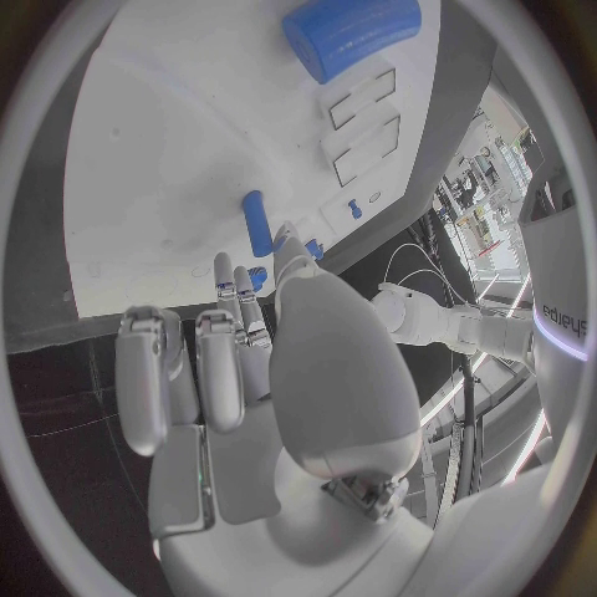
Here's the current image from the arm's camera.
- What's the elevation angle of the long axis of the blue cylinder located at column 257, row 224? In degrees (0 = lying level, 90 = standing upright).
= 82 degrees
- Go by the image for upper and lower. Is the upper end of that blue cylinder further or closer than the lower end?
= further
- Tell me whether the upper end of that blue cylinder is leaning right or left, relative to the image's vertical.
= left
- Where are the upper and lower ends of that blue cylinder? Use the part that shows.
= column 250, row 192 and column 264, row 256
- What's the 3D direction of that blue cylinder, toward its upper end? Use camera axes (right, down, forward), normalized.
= x=-0.30, y=-0.94, z=0.14
